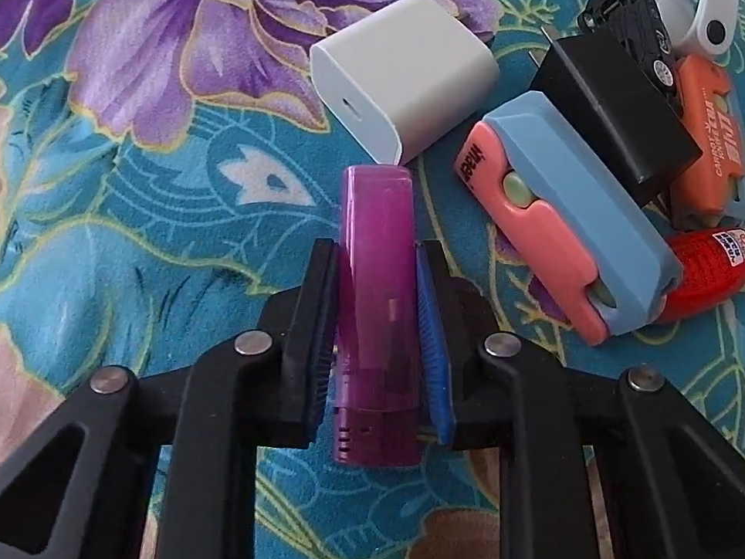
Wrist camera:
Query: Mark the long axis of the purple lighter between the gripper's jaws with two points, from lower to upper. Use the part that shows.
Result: [376, 466] and [379, 165]
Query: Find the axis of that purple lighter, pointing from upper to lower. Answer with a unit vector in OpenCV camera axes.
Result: [-0.01, 0.99, -0.17]
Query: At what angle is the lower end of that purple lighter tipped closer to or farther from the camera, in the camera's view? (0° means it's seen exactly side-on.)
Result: 6 degrees closer.
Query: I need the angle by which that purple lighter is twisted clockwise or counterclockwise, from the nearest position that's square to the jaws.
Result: 1 degree CW.
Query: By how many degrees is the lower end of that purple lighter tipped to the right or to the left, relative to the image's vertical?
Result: 1 degree left.
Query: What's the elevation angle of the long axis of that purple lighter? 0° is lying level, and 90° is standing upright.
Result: 2 degrees.
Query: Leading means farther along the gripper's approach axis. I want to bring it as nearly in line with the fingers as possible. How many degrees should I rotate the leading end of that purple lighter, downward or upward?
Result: Turn it 47 degrees down.
